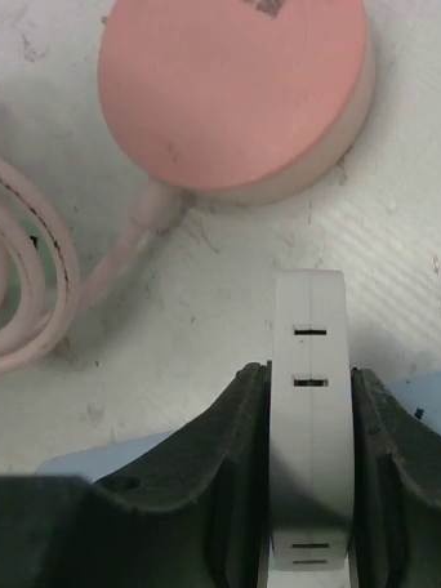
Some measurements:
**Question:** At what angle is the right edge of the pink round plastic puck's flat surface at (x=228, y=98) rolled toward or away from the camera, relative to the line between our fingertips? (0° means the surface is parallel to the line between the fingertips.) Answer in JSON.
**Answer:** {"direction": "toward", "degrees": 14}

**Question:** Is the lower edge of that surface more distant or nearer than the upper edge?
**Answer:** Nearer

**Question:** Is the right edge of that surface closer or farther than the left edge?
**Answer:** Closer

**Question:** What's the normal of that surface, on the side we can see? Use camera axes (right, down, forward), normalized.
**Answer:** (-0.40, -0.15, -0.91)

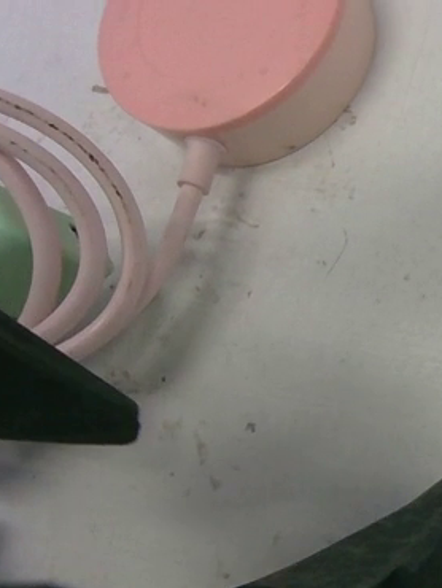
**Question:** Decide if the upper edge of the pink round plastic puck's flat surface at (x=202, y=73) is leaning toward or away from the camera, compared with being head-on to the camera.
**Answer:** Away

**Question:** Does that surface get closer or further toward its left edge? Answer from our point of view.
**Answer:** Further

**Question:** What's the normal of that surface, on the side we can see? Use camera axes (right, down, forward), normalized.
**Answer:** (-0.64, -0.36, -0.68)

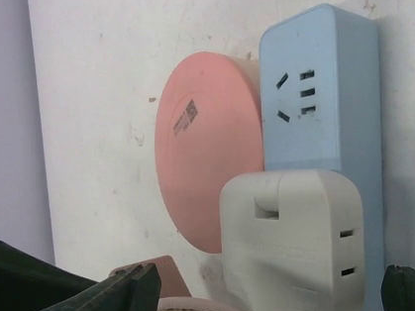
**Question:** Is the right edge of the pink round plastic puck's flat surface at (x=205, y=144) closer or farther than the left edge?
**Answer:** Closer

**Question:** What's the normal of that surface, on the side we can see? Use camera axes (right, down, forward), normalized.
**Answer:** (-0.84, 0.05, -0.55)

